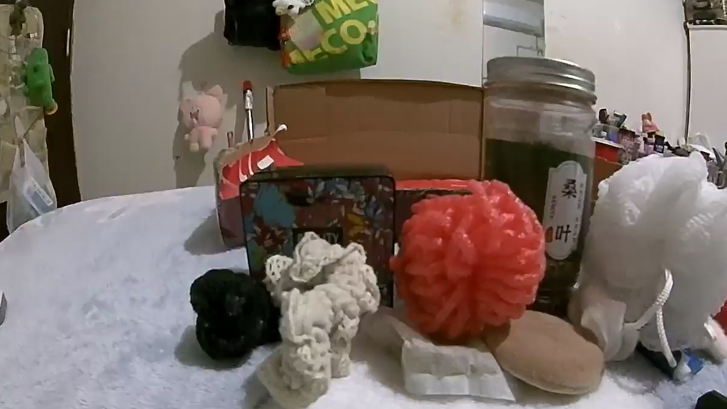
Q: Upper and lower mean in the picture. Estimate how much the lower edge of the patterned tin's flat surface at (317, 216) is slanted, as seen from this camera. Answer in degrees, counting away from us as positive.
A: 14
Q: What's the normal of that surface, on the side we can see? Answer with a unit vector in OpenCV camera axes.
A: (0.00, 0.20, -0.98)
